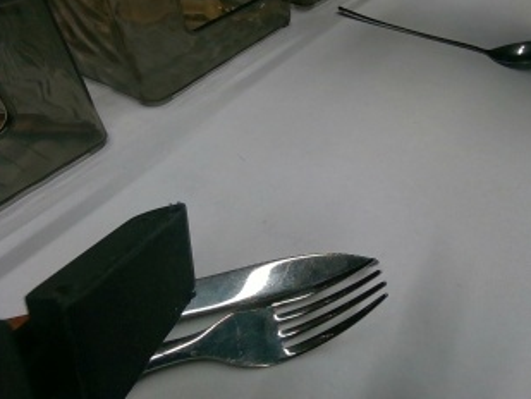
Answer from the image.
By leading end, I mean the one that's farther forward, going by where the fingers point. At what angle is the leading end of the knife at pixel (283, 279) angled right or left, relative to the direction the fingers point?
Right by 72°.
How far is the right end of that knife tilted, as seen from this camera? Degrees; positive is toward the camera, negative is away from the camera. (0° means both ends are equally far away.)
-4
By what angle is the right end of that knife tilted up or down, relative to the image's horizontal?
Up by 13°.
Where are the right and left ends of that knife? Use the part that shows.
(376, 257) and (180, 303)
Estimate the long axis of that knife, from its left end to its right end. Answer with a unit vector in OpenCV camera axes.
[0.98, -0.18, 0.07]
